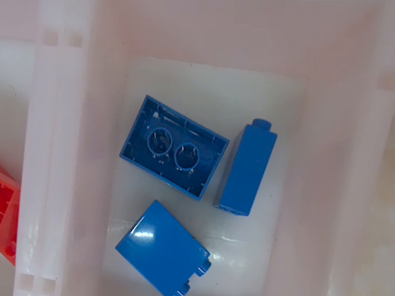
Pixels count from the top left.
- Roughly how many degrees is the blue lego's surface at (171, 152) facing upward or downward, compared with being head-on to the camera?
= Up by 9 degrees
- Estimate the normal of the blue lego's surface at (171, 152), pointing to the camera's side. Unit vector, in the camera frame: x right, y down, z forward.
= (0.12, -0.16, -0.98)
